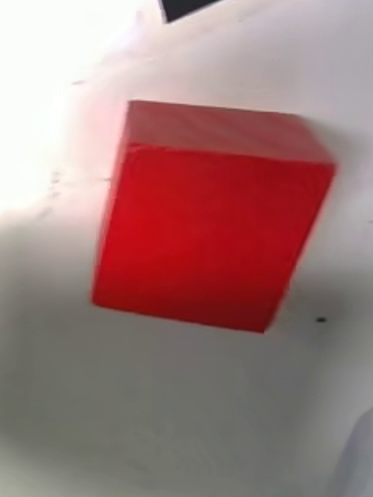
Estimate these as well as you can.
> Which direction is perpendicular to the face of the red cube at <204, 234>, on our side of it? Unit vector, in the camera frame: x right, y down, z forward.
[0.06, 0.43, -0.90]
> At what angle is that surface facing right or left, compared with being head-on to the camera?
5 deg right
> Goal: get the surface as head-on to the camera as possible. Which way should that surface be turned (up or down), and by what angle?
Turn it 24 deg up
